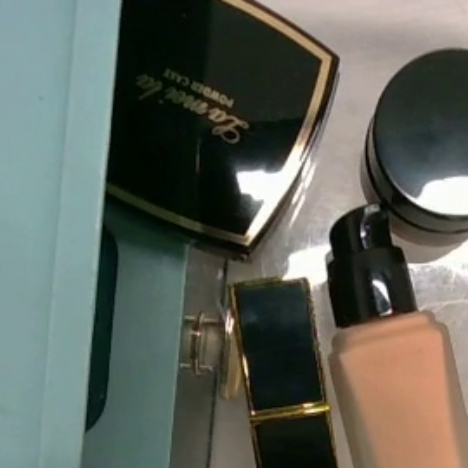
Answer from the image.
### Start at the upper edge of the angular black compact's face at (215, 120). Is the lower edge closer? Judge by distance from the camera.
yes

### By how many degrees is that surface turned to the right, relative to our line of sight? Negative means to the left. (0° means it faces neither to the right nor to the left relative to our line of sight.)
-6

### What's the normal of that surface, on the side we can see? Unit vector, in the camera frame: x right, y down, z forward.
(-0.07, -0.21, -0.97)

